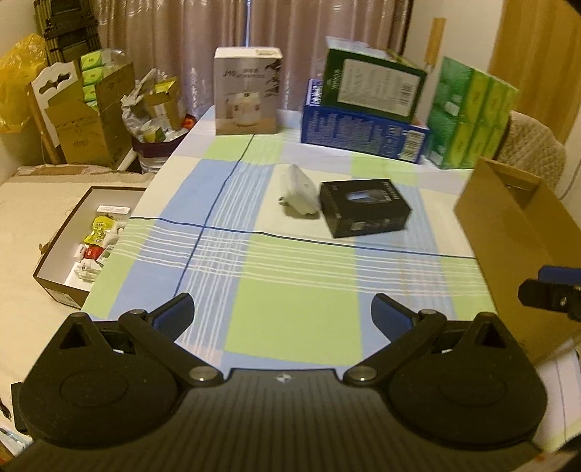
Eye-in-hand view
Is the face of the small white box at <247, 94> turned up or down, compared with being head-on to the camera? down
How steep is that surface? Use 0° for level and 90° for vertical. 90°
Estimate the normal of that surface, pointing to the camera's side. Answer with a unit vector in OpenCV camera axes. x=0.16, y=0.75, z=-0.65
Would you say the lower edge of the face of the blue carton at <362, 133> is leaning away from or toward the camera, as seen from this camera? away
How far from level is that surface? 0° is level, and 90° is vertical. 88°
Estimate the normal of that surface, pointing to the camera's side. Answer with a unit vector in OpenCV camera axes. x=-0.09, y=0.71, z=-0.69
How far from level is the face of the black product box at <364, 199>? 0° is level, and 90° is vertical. 1°
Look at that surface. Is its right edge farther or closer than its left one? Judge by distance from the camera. farther
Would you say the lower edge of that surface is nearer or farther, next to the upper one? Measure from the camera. nearer
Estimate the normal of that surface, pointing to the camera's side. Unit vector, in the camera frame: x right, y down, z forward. x=0.10, y=-0.65, z=-0.76
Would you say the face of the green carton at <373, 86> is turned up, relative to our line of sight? no
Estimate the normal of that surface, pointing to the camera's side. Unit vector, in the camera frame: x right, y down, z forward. x=-0.09, y=0.74, z=-0.66
